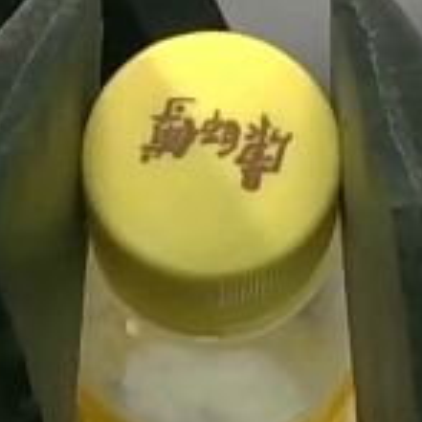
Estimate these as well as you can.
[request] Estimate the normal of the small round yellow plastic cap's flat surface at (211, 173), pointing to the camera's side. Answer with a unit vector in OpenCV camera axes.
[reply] (-0.09, -0.30, -0.95)
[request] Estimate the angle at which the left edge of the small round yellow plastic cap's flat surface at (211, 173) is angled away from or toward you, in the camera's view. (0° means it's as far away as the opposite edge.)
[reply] 5 degrees away from me
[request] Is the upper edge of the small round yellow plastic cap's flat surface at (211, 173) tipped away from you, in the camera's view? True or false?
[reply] True
